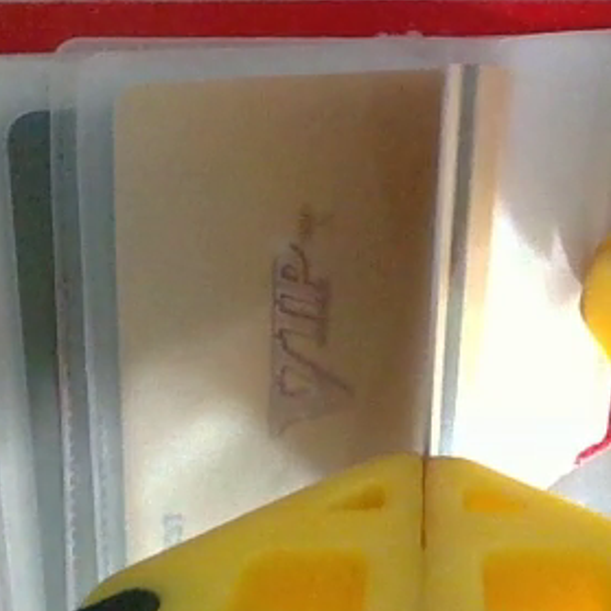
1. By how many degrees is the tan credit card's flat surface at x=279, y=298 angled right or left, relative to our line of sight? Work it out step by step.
Normal (right, down, forward): (0.60, 0.30, -0.74)
Result: 37 degrees right.
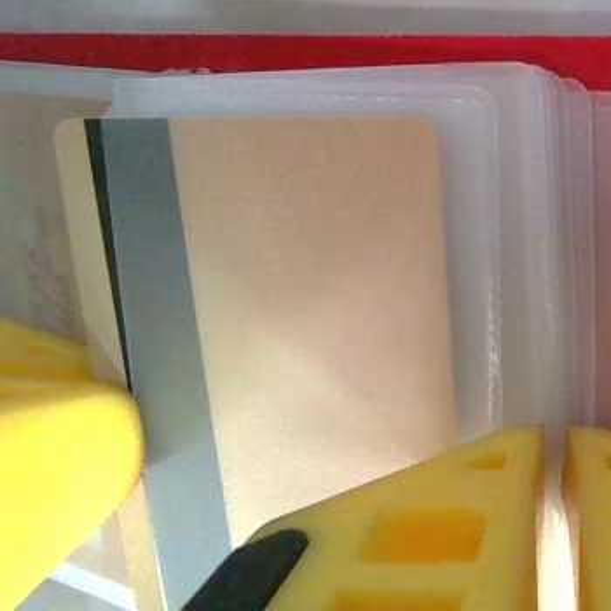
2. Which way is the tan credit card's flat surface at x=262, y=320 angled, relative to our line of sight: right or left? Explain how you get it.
Normal (right, down, forward): (-0.56, 0.31, -0.77)
Result: Left.
